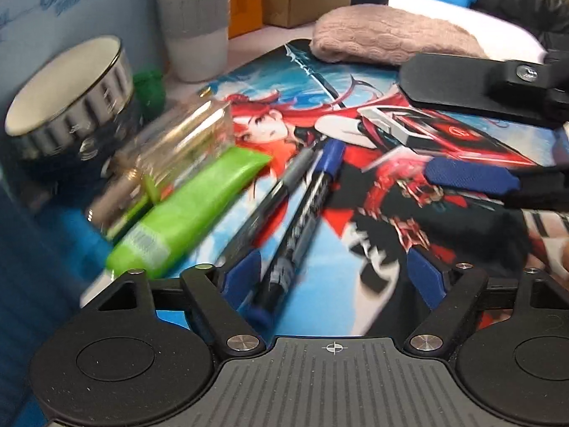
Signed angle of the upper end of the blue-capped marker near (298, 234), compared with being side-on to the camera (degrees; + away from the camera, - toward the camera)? 38
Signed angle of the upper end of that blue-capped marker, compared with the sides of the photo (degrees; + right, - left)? 24
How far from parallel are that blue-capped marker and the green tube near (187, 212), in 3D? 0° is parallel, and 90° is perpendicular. 9 deg
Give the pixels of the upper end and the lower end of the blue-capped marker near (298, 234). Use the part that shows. (340, 140) and (257, 328)
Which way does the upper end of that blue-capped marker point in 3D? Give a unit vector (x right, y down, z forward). [0.37, -0.72, 0.59]
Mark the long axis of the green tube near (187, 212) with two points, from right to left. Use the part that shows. (260, 145) and (119, 283)
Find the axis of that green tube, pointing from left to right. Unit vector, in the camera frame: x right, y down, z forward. [0.47, -0.62, 0.63]
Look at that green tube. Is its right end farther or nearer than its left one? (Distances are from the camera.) farther
